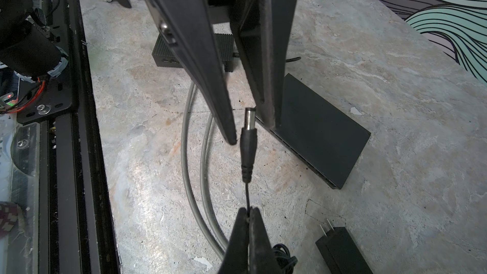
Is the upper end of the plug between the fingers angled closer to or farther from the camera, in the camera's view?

Closer

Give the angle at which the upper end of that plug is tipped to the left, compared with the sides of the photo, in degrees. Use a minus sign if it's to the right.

-4

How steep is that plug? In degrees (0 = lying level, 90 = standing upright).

30°

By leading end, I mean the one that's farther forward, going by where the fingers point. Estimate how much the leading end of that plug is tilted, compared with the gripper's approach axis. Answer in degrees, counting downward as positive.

-65

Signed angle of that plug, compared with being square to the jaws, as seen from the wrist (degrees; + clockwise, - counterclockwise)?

5

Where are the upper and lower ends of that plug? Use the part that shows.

251,107 and 245,183

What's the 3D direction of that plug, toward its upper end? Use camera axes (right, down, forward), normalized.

[0.07, -0.99, -0.14]

